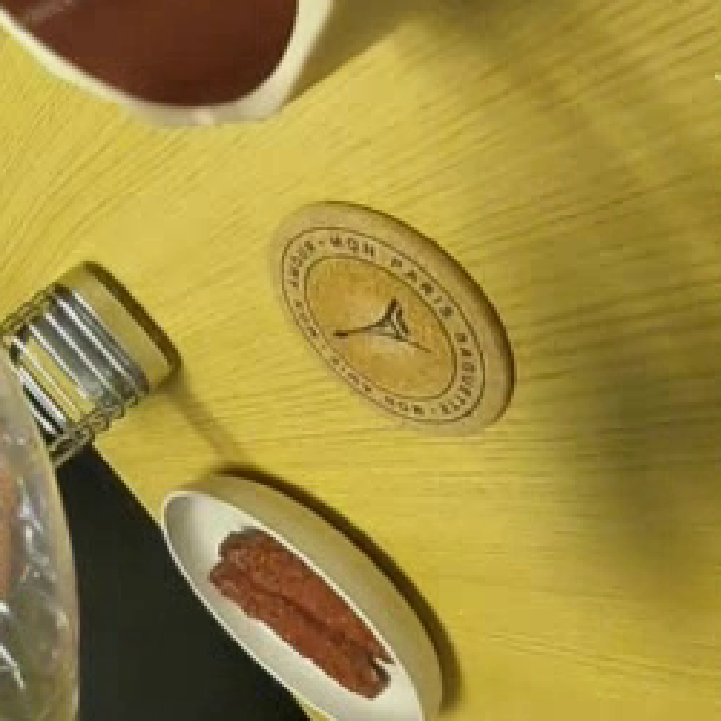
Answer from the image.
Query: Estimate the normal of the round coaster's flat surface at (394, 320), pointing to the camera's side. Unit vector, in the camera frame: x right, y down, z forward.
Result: (-0.60, 0.56, -0.57)
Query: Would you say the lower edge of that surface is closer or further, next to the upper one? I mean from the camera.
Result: Further
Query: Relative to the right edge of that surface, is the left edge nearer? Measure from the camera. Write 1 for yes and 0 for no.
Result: 0
